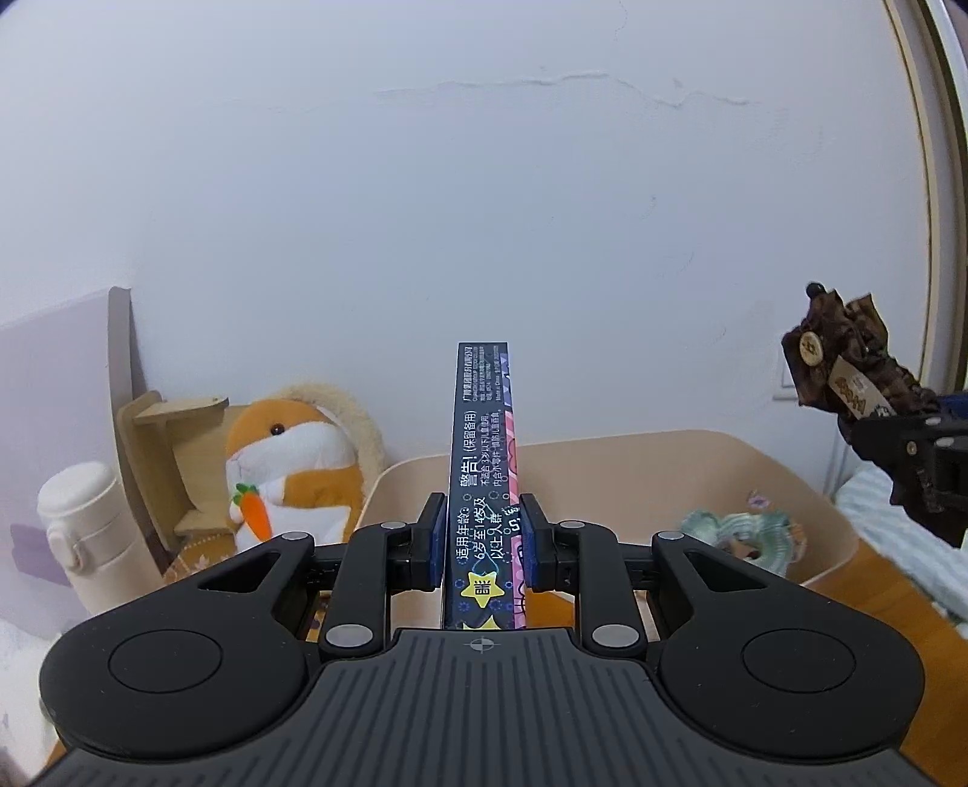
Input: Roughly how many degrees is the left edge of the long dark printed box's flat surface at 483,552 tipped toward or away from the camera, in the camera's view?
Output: 1° away from the camera
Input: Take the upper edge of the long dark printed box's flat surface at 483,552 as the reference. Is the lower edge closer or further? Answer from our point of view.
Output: closer
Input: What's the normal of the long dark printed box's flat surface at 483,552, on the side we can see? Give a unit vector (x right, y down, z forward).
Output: [-0.01, -0.84, -0.55]
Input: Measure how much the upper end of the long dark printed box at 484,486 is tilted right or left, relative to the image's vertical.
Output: 1° right
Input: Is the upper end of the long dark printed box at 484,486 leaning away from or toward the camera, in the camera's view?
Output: away from the camera
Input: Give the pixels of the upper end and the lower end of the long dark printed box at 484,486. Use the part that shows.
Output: 485,342 and 482,630
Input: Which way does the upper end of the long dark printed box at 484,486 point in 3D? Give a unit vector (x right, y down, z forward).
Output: [0.01, -0.58, 0.82]
